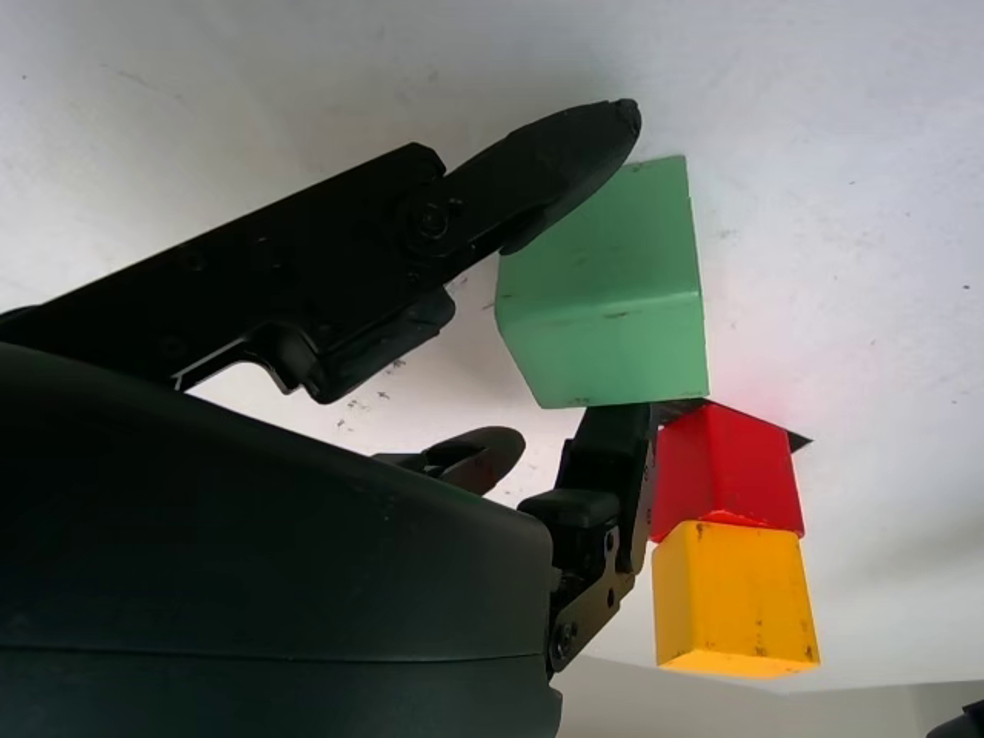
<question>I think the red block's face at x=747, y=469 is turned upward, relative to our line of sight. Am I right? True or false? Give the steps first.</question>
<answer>Normal (right, down, forward): x=0.40, y=-0.49, z=-0.78
Result: True.</answer>
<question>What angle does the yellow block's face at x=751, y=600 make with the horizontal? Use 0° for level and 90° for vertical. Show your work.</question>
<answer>Normal (right, down, forward): x=0.06, y=-0.56, z=-0.83
Up: x=-0.11, y=0.83, z=-0.55
Result: 89 deg.</answer>
